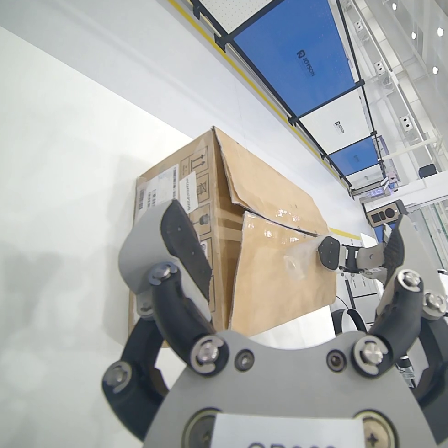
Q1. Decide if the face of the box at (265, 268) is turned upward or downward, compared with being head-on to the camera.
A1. up

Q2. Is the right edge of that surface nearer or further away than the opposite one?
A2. further away

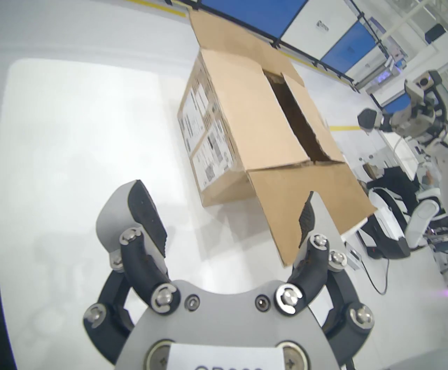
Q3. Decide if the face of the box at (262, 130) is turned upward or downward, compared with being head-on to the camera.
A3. up

